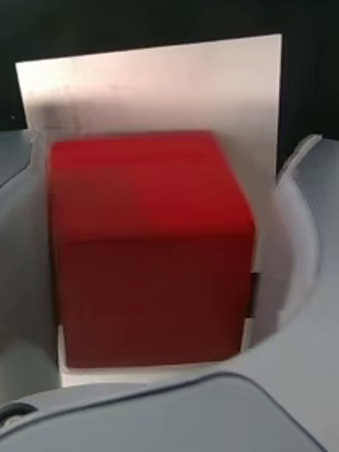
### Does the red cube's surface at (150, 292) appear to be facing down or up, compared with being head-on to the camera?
down

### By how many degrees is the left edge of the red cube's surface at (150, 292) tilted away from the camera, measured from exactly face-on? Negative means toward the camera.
-9

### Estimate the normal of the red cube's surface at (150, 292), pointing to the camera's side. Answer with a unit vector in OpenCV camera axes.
[0.15, 0.50, -0.85]

